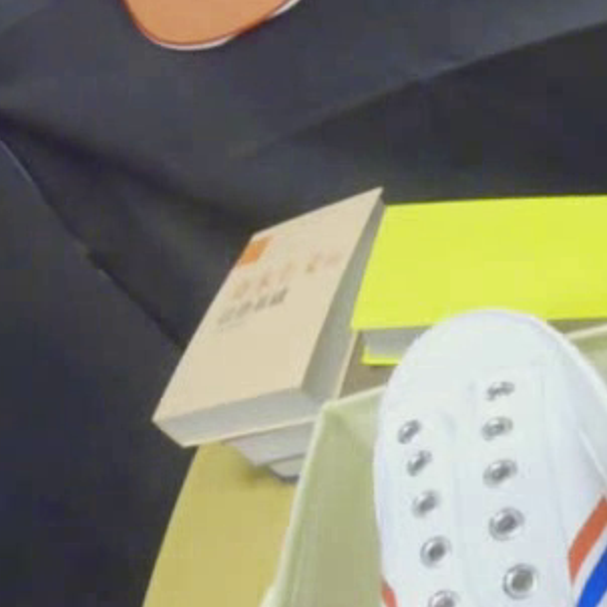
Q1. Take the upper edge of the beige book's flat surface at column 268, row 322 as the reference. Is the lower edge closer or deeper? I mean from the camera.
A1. closer

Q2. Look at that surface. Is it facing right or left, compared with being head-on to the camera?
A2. left

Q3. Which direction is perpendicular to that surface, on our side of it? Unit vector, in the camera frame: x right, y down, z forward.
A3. [-0.55, -0.69, -0.47]

